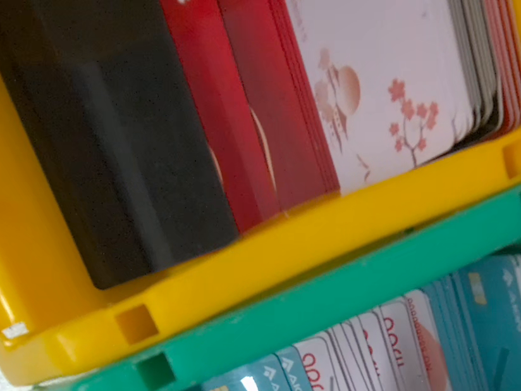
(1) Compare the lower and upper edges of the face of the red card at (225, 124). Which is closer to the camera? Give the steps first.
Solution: Normal (right, down, forward): x=0.00, y=-0.16, z=-0.99
Result: lower
